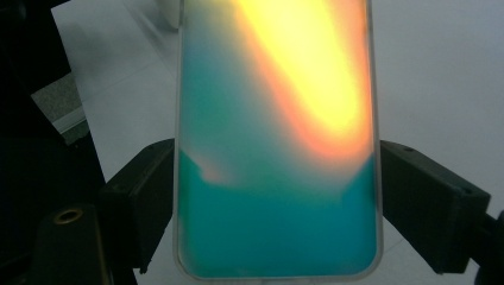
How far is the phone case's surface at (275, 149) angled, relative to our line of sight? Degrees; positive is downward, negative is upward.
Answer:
-4
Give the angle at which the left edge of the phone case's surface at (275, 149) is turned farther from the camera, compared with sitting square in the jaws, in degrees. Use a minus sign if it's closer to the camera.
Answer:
1
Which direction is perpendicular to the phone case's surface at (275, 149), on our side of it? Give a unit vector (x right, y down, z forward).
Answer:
x=-0.01, y=-0.09, z=-1.00
